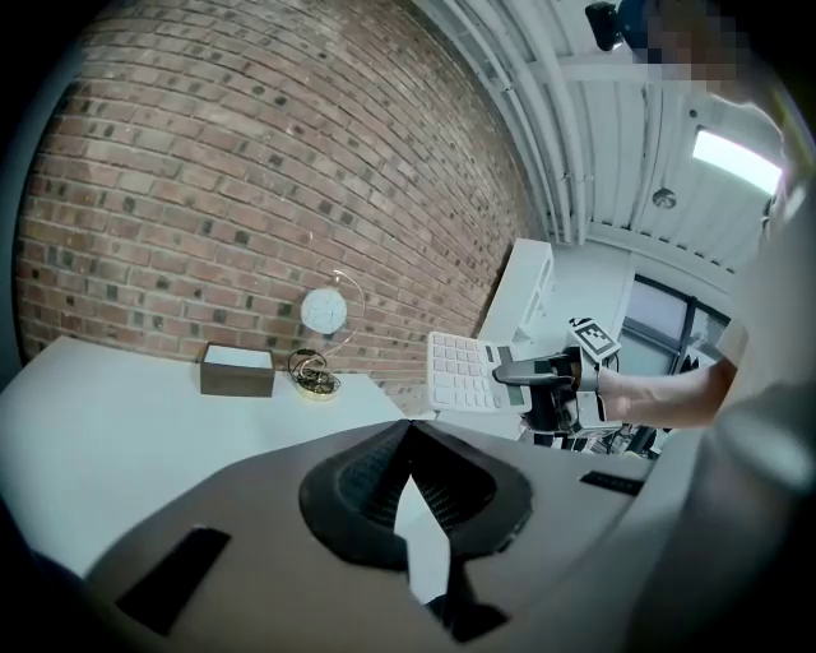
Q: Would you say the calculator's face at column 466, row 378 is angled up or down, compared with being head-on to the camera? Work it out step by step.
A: Normal (right, down, forward): (0.15, -0.62, -0.77)
Result: up
